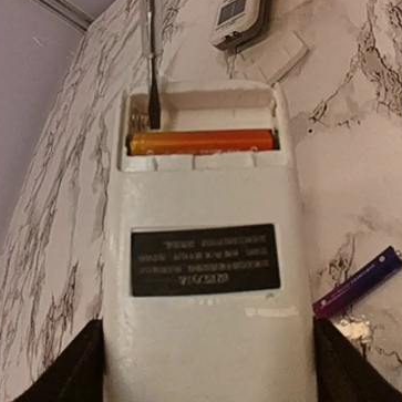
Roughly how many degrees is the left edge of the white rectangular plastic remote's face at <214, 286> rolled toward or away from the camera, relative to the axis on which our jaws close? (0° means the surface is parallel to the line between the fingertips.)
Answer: 0°.
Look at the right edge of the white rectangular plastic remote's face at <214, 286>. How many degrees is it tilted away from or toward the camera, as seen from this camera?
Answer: 1° toward the camera.
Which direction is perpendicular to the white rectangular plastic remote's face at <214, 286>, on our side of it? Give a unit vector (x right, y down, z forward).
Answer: [-0.04, -0.35, -0.94]
